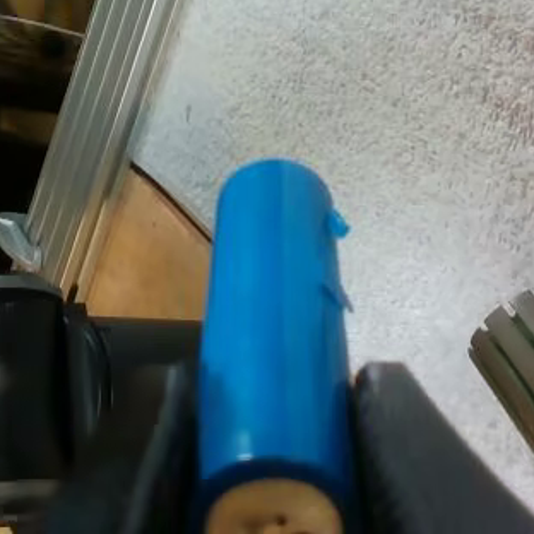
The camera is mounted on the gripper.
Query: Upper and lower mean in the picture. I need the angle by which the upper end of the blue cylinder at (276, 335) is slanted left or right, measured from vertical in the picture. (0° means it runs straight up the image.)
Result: 0°
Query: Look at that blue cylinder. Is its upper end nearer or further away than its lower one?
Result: Further away
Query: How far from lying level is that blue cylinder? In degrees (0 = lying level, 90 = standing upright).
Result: 29°
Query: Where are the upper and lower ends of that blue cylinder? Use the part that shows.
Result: (277, 159) and (275, 523)
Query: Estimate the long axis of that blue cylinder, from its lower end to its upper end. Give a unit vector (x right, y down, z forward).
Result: x=0.01, y=-0.52, z=0.85
